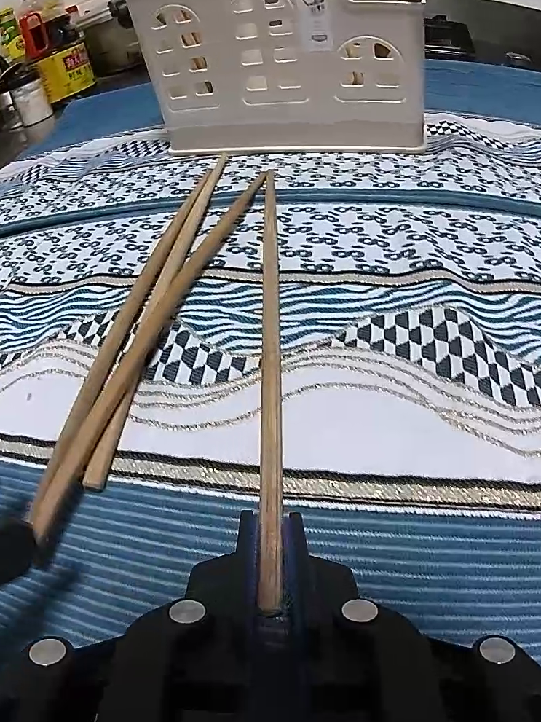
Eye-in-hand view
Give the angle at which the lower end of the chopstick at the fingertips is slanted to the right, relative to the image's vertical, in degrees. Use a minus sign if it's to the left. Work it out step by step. Ends: lower 271,614; upper 269,171
Result: 0
